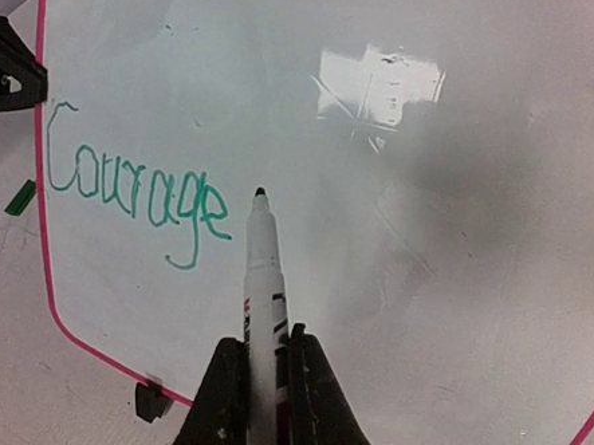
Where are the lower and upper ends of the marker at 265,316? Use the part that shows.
269,444 and 261,188
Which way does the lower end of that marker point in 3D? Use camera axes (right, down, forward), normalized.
[0.08, 0.56, -0.82]
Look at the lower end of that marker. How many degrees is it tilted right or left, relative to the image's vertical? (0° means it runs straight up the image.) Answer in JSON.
{"direction": "right", "degrees": 2}
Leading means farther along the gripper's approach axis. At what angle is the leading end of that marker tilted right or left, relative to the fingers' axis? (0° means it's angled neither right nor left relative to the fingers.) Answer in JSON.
{"direction": "left", "degrees": 1}
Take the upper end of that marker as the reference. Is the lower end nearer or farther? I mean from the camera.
Nearer
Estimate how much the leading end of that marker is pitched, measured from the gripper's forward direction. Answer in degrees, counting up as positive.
-4
